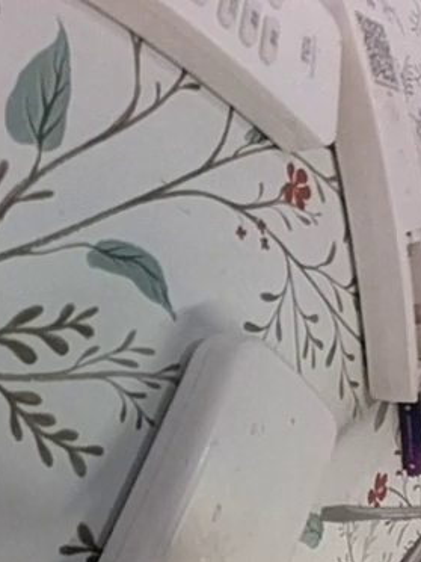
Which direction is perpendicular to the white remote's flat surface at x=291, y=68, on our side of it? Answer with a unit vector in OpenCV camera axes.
x=0.73, y=-0.05, z=-0.68
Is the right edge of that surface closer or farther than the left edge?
Farther.
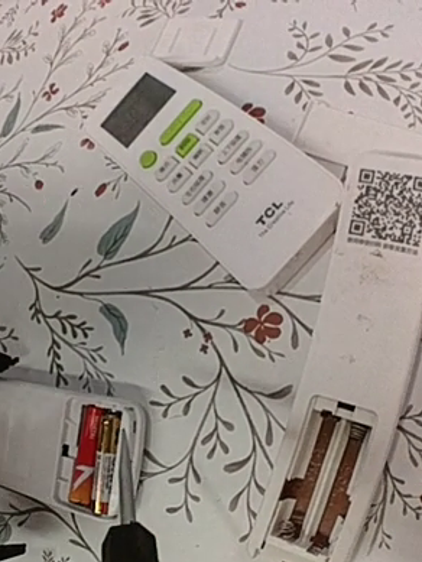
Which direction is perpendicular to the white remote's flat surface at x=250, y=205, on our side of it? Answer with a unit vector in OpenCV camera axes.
x=-0.43, y=-0.24, z=-0.87
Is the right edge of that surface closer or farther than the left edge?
Closer.
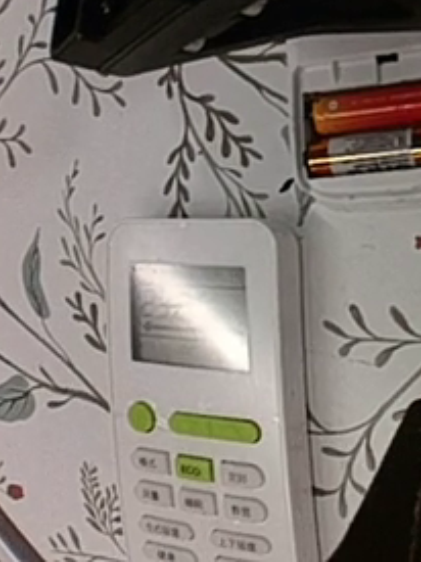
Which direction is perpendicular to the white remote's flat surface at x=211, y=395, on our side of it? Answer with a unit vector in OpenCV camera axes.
x=-0.50, y=0.00, z=-0.87
